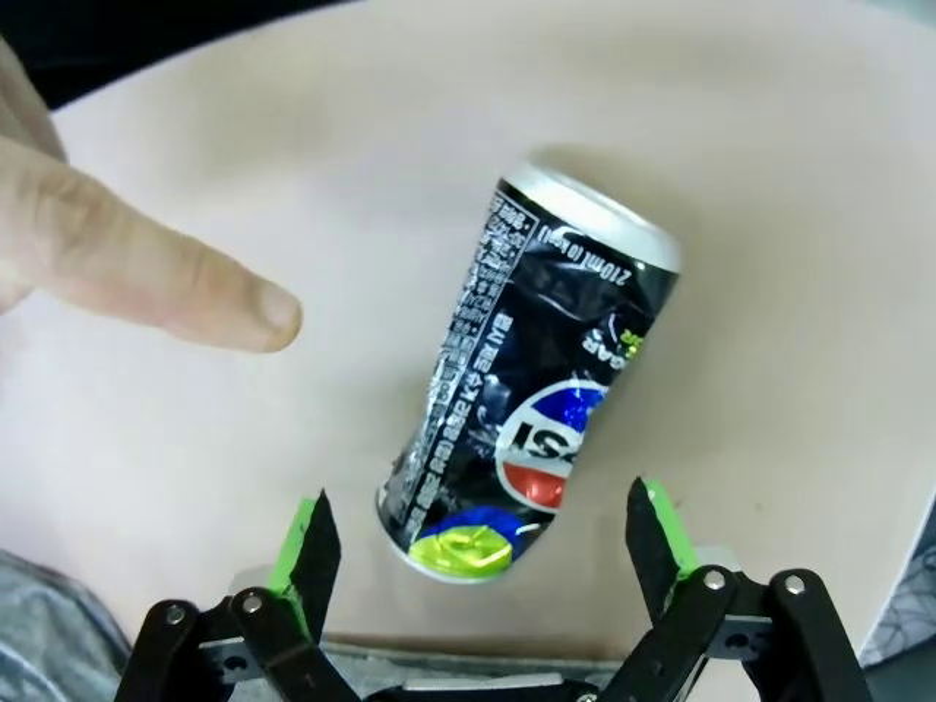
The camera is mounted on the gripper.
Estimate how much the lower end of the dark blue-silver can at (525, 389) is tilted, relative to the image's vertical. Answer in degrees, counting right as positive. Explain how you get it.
Ends: lower (430, 577); upper (615, 197)
Result: -26
